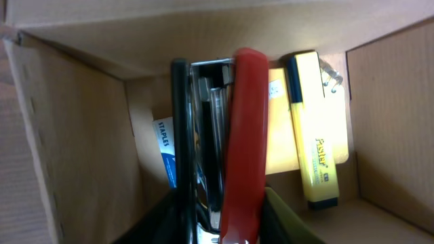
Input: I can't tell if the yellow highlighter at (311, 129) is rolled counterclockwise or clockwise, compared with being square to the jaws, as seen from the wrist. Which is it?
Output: counterclockwise
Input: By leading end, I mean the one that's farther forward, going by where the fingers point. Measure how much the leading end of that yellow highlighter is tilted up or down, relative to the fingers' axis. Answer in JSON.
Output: {"direction": "up", "degrees": 69}
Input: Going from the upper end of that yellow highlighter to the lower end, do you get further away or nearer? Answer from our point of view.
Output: further away
